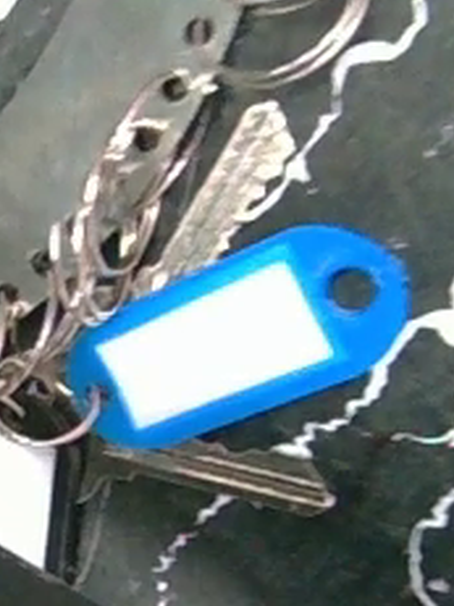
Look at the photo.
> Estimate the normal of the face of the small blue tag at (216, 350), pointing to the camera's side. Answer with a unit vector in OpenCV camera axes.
(-0.33, 0.09, -0.94)
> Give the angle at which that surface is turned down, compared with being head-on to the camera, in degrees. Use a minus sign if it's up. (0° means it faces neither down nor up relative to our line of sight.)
7
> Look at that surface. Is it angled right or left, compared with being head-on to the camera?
Left.
